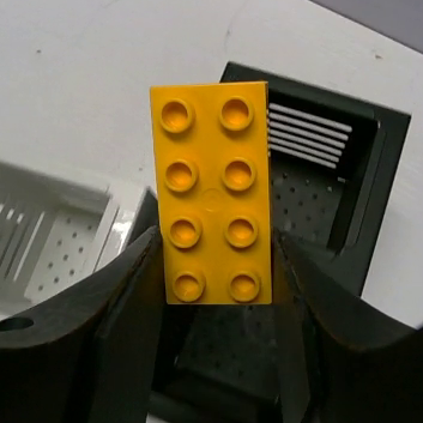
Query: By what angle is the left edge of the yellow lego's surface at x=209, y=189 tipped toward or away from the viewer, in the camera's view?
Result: Away from the viewer by 9 deg.
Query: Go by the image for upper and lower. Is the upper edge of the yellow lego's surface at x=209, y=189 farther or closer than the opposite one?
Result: Closer.
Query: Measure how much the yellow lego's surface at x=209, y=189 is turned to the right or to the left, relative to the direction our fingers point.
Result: To the left by 7 deg.
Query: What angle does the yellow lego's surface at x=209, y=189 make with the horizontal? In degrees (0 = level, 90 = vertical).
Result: 25 deg.
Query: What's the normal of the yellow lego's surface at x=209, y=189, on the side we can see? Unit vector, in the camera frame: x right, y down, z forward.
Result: [-0.15, 0.19, -0.97]
